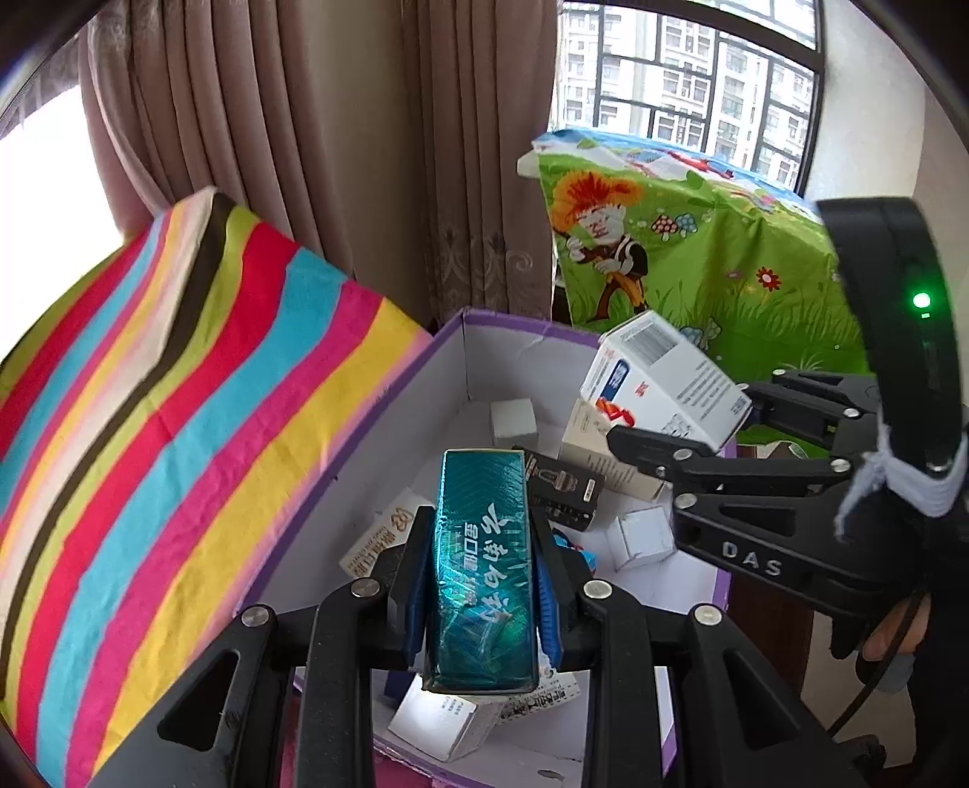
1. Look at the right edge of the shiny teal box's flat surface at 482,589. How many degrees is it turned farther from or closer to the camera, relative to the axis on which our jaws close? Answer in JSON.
{"direction": "closer", "degrees": 1}
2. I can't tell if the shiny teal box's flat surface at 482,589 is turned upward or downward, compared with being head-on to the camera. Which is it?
Up.
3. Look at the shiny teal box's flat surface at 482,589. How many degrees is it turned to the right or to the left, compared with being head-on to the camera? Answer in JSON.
{"direction": "none", "degrees": 0}
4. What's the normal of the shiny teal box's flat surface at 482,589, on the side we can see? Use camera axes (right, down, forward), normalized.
[0.00, -0.69, -0.73]
